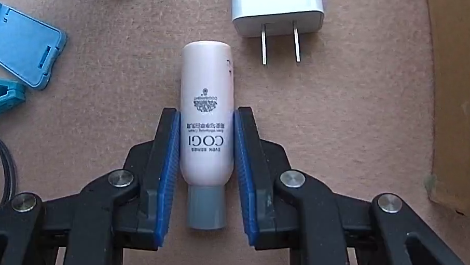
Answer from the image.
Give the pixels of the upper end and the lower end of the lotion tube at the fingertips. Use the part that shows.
(206, 40) and (208, 229)
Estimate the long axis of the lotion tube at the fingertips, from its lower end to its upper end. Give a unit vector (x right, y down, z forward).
(-0.02, -1.00, -0.01)
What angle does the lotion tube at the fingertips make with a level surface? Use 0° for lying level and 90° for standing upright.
3°
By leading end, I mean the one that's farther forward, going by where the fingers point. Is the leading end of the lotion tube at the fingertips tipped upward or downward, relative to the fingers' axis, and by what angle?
58° up
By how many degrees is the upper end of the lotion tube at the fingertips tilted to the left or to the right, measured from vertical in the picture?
1° left
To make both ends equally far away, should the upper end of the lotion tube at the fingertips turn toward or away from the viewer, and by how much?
turn it 1° away from the viewer
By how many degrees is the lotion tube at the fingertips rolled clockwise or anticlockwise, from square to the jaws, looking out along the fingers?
1° anticlockwise
